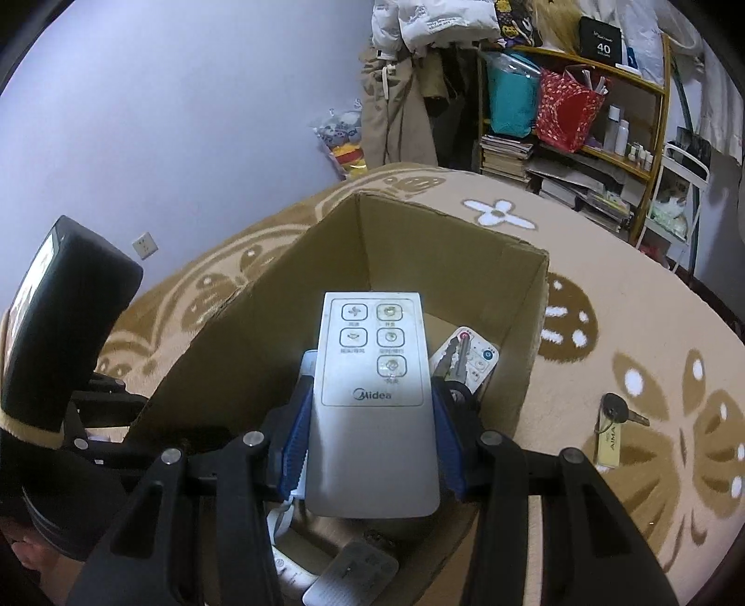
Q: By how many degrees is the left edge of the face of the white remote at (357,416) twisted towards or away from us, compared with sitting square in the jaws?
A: towards us by 4°
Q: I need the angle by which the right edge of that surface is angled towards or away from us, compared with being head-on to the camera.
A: away from us by 2°
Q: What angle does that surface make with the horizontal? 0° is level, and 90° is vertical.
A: 14°
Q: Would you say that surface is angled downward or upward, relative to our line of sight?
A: upward
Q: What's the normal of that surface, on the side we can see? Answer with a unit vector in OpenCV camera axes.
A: [0.09, -0.59, -0.80]
